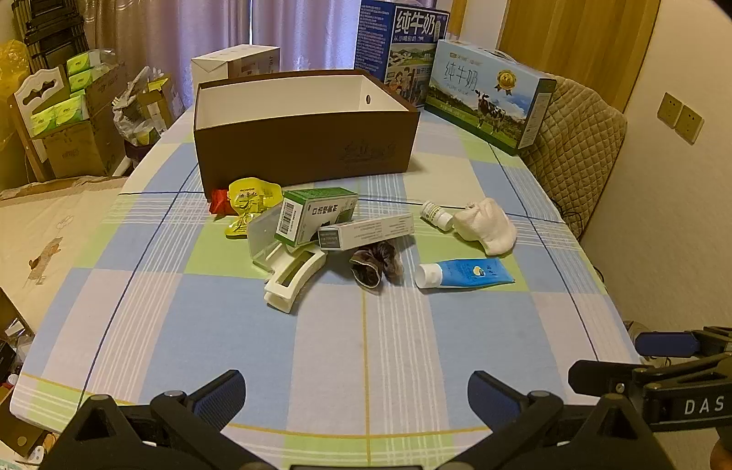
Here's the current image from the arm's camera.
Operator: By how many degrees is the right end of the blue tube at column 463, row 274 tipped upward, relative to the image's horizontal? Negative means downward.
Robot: 5
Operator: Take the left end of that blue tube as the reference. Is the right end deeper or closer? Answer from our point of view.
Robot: deeper
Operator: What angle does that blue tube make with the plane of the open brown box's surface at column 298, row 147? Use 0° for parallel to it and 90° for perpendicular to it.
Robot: 1°
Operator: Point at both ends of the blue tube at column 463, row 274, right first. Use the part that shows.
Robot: column 514, row 270 and column 413, row 279
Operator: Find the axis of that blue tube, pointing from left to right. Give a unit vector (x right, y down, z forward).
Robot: [0.89, -0.02, 0.45]
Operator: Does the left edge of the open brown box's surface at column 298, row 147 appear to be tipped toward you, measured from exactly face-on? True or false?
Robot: true
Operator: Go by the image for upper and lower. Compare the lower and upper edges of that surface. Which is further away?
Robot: the lower edge
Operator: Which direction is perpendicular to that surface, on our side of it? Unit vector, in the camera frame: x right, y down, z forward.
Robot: [0.37, 0.66, -0.65]
